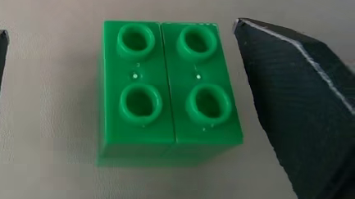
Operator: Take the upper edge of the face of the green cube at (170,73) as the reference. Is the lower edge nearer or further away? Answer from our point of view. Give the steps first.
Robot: Normal (right, down, forward): [0.22, -0.28, -0.93]
Result: nearer
